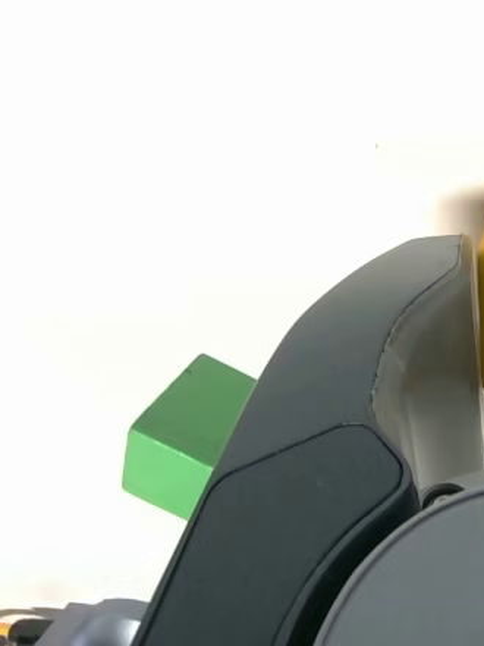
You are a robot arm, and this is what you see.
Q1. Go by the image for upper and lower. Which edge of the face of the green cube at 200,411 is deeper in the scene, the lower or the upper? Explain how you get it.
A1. Normal (right, down, forward): (0.13, -0.70, -0.70)
Result: Upper

